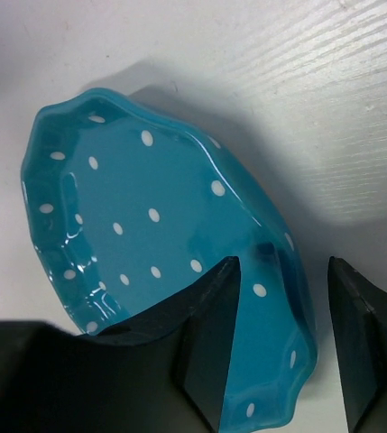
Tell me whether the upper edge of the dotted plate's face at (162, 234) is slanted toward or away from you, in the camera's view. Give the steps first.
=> Normal (right, down, forward): [-0.66, 0.38, -0.64]
Result: Toward me
